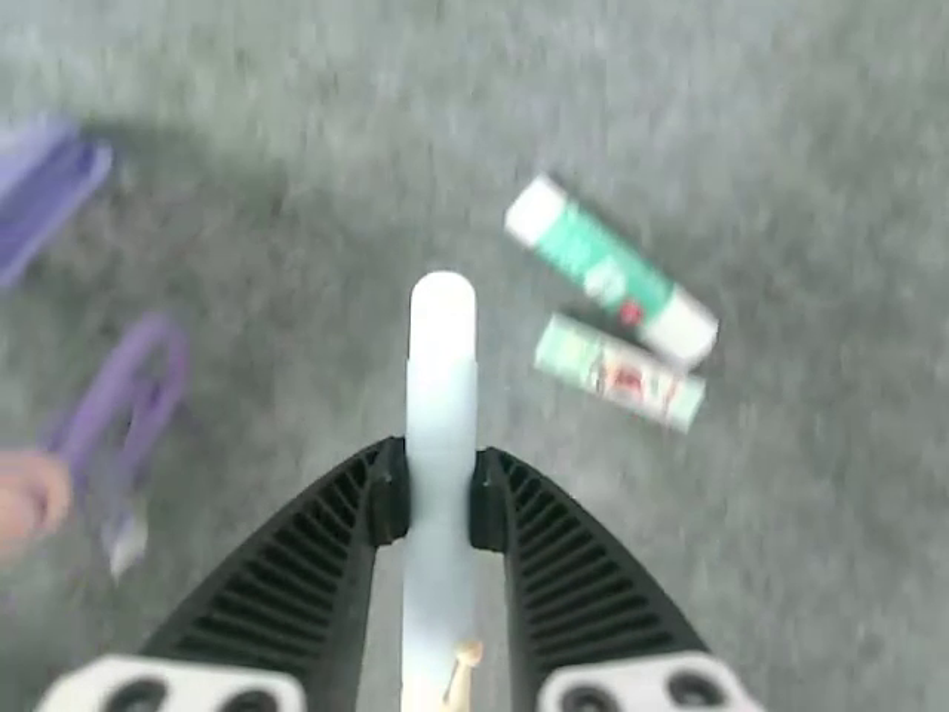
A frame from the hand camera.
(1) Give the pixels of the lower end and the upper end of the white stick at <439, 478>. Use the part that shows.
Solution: <434, 711> and <443, 272>
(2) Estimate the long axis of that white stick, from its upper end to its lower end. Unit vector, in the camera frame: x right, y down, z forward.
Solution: (-0.03, 0.99, 0.15)
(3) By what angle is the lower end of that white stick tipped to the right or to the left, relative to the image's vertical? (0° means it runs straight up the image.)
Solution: To the left by 1 degree
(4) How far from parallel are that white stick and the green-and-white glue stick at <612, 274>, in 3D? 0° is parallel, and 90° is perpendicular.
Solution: 54 degrees
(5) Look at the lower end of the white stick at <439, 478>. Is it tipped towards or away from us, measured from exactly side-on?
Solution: Away from us
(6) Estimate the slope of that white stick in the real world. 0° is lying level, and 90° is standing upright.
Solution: 3 degrees
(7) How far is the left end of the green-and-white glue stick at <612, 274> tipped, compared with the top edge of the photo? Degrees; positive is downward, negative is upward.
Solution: -39
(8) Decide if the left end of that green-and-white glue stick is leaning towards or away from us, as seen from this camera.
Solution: Towards us
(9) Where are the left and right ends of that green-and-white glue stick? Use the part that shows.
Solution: <518, 199> and <709, 351>
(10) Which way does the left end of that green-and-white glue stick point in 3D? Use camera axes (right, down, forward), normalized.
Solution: (-0.79, -0.60, -0.09)
